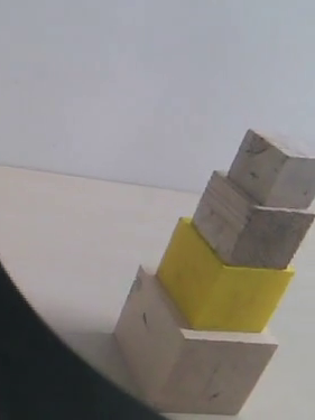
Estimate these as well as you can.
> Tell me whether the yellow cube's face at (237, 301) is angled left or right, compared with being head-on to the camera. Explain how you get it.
Normal (right, down, forward): [0.39, 0.57, -0.73]
Result: right
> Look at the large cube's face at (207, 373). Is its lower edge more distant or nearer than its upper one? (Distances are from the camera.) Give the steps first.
Normal (right, down, forward): [0.38, 0.56, -0.73]
Result: more distant
